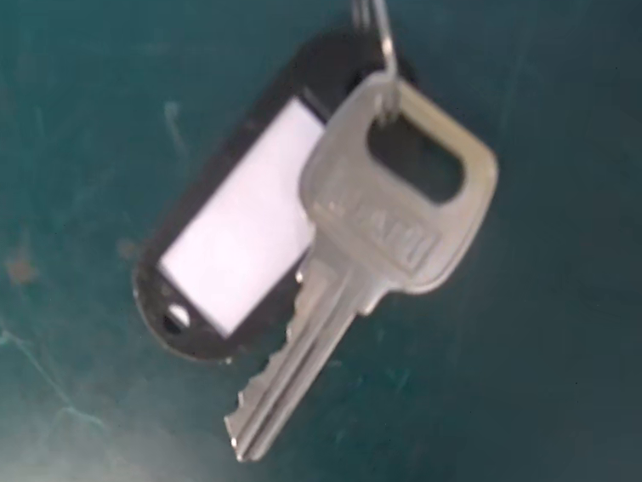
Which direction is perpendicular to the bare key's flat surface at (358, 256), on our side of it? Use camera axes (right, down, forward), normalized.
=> x=0.05, y=0.03, z=-1.00
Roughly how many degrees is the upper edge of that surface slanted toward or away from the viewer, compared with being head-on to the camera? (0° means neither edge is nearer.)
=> 3° toward the viewer.
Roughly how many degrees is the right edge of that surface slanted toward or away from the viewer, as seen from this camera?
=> 6° away from the viewer.
